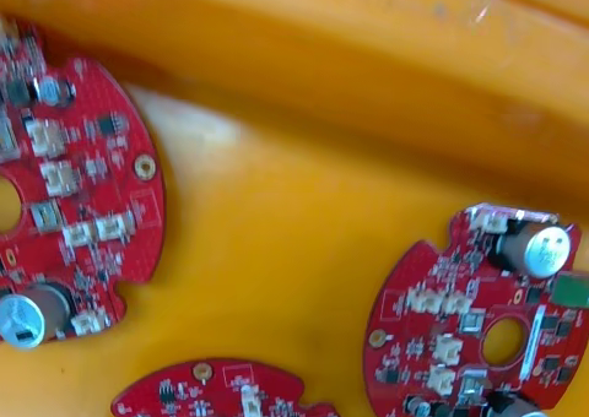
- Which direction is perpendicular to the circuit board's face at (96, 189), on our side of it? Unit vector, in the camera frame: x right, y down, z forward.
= x=0.00, y=0.05, z=-1.00
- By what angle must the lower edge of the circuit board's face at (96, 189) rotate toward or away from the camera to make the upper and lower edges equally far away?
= turn it 2 degrees toward the camera
